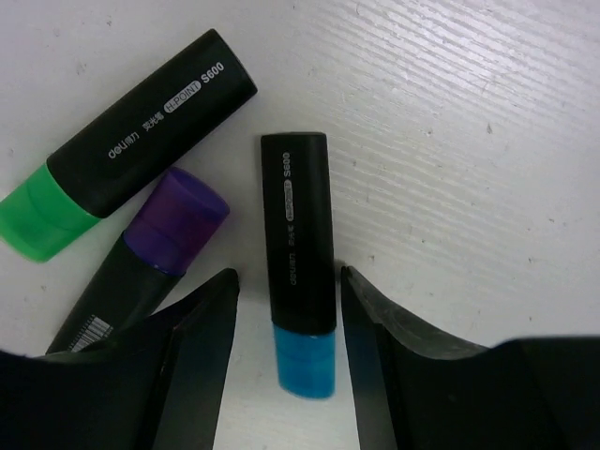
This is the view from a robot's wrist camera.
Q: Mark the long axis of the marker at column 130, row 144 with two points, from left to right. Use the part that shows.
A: column 10, row 244 and column 236, row 57
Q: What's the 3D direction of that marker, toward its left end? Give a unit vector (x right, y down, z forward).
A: [-0.81, 0.57, 0.15]
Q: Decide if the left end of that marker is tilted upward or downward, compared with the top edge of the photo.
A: down
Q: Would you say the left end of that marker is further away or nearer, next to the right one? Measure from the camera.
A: further away
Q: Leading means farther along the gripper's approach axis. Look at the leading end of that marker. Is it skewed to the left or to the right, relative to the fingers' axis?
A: right
